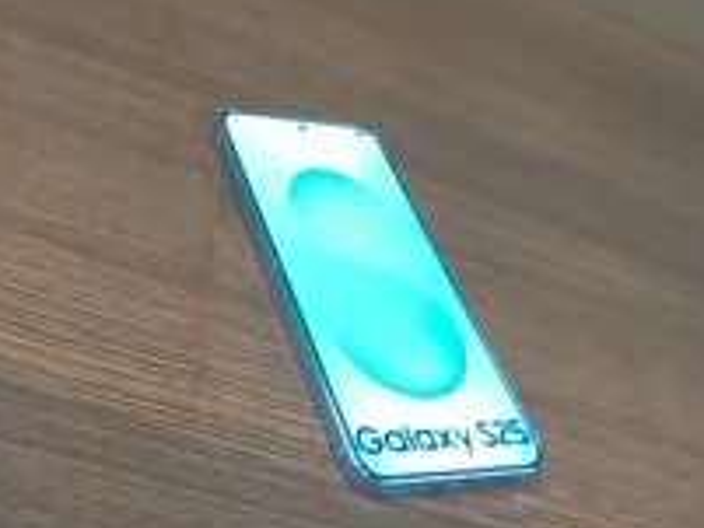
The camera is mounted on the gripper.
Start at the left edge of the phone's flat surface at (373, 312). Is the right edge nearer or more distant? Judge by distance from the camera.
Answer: more distant
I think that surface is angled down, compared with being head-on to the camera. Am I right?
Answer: no
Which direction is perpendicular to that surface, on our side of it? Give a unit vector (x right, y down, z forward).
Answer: x=0.46, y=-0.63, z=-0.62
